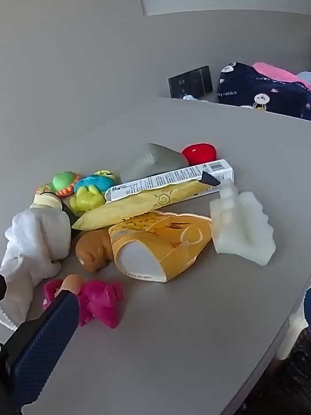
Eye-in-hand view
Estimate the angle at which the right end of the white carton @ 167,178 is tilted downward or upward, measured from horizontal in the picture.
14 degrees upward
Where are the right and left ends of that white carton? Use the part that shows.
231,163 and 104,195
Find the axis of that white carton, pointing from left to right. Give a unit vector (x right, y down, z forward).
x=0.97, y=-0.26, z=0.00
